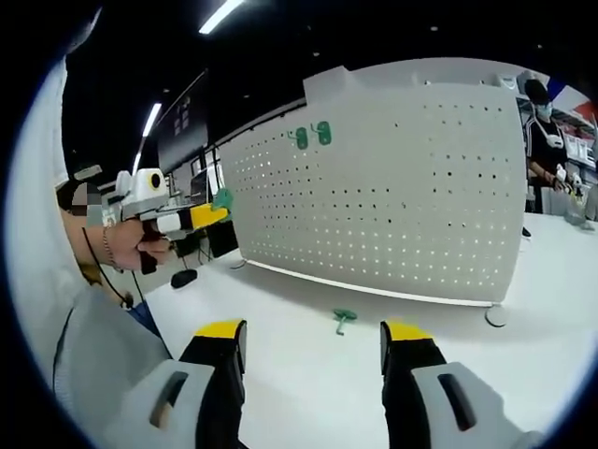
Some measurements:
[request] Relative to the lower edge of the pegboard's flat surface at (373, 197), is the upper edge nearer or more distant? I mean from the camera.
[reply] Nearer
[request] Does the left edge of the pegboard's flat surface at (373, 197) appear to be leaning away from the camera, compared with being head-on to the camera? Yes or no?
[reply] Yes
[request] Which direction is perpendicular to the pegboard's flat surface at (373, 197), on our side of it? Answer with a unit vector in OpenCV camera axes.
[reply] [-0.61, 0.30, -0.74]
